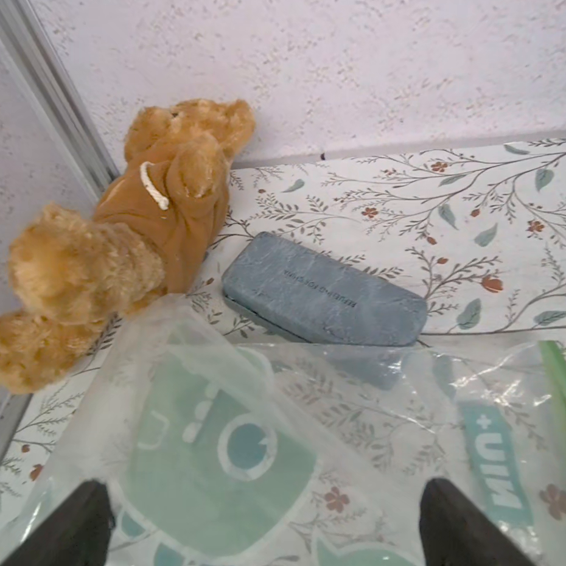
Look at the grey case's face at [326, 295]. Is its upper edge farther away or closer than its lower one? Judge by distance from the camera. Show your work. Normal (right, down, forward): [-0.17, -0.61, -0.78]
Result: farther away
